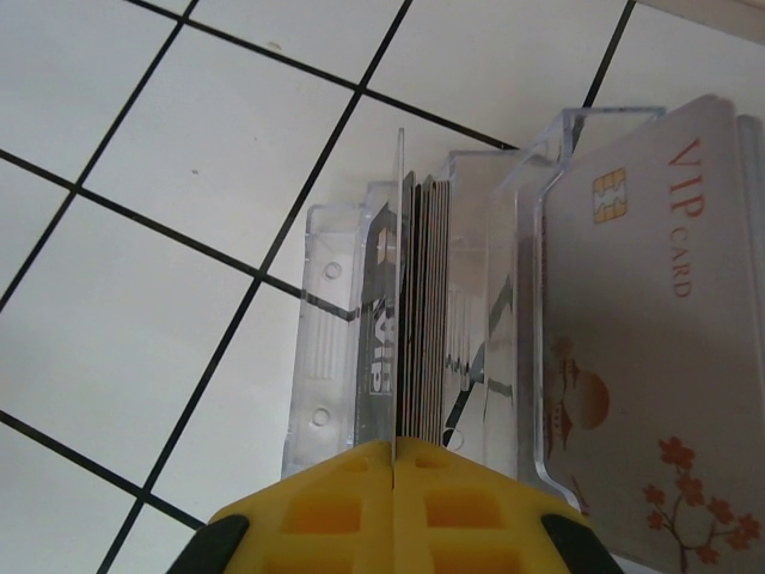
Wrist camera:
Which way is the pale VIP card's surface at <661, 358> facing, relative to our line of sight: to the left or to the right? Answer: left
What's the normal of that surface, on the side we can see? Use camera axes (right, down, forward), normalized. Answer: x=-0.88, y=-0.15, z=-0.45
